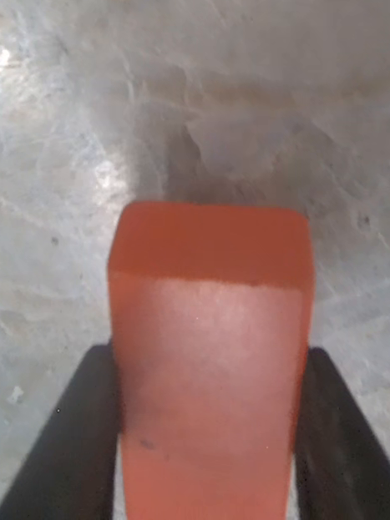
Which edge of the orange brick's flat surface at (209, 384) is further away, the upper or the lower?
lower
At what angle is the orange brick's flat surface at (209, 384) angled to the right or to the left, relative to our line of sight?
8° left
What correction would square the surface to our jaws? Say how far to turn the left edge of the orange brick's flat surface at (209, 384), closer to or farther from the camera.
turn it 6° closer to the camera
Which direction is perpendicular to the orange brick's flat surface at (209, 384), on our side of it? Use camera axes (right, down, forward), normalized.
x=-0.11, y=0.66, z=-0.74
